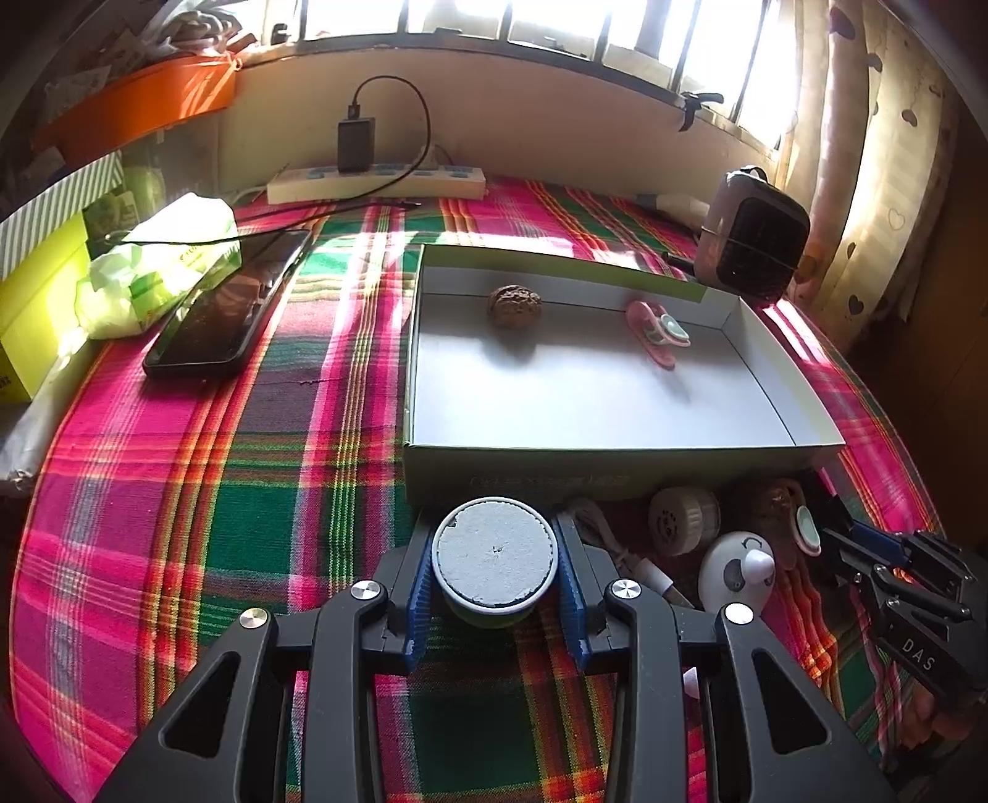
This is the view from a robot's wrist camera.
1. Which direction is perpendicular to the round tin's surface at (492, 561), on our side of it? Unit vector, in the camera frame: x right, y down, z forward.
[0.08, -0.66, -0.75]
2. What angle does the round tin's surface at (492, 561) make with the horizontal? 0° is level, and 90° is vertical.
5°.
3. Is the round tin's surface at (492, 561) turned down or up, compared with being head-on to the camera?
Up.
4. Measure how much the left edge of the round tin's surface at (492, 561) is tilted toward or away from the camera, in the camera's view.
4° toward the camera.
